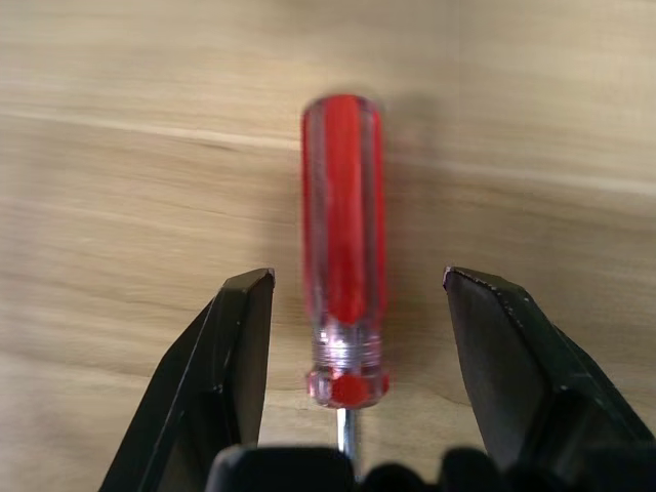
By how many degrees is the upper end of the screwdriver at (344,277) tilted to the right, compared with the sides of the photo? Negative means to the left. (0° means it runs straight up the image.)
-1

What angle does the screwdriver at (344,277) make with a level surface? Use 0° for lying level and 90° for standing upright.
3 deg

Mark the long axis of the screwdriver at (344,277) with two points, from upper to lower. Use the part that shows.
(341,94) and (347,470)

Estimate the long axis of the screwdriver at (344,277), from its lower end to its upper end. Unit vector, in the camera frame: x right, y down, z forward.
x=-0.01, y=-0.99, z=0.11

